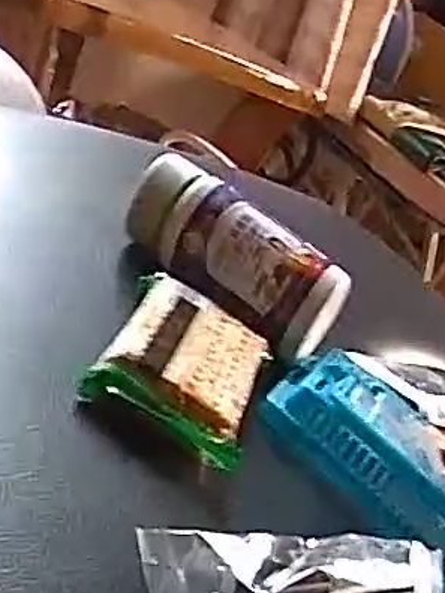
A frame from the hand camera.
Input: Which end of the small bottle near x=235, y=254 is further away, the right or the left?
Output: The left end.
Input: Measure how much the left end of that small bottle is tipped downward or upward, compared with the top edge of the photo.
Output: Upward by 37 deg.
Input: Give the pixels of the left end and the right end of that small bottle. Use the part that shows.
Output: x=137, y=186 and x=330, y=328
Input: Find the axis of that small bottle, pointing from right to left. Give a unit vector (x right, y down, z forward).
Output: [-0.79, -0.56, 0.23]
